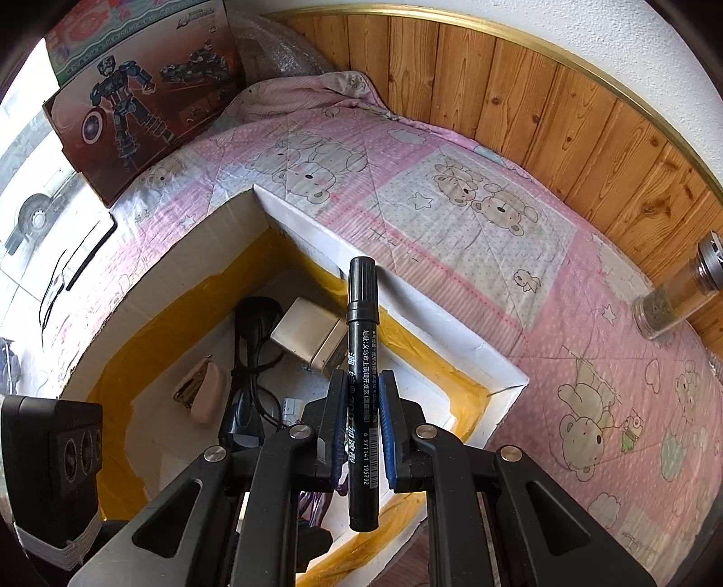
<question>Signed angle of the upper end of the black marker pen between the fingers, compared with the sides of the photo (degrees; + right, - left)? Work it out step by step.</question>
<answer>Ends: upper (364,256); lower (363,532)
Result: 0</answer>
